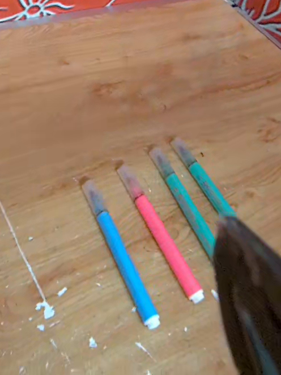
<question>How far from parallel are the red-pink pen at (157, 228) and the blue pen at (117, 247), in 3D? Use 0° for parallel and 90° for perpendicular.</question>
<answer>2°.</answer>
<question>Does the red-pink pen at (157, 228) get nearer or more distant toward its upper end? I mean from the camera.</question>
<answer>More distant.</answer>
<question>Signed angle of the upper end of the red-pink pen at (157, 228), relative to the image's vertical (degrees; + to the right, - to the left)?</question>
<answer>-30</answer>
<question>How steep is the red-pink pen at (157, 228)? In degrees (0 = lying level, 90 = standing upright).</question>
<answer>1°.</answer>
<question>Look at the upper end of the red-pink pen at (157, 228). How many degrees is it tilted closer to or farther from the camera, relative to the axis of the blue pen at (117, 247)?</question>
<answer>1° closer to the camera.</answer>
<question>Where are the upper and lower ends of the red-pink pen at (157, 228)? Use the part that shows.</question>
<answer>(121, 166) and (199, 301)</answer>
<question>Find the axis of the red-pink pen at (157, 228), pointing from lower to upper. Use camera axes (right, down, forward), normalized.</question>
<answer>x=-0.49, y=-0.81, z=0.32</answer>
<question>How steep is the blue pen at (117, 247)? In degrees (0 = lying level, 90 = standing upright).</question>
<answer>2°.</answer>
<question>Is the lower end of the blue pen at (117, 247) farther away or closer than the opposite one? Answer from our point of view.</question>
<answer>Closer.</answer>
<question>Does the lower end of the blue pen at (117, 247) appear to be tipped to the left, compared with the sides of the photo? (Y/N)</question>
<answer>N</answer>
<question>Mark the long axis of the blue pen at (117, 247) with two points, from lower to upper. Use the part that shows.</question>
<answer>(155, 328) and (86, 180)</answer>
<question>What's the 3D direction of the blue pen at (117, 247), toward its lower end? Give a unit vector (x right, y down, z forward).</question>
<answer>x=0.47, y=0.81, z=-0.34</answer>
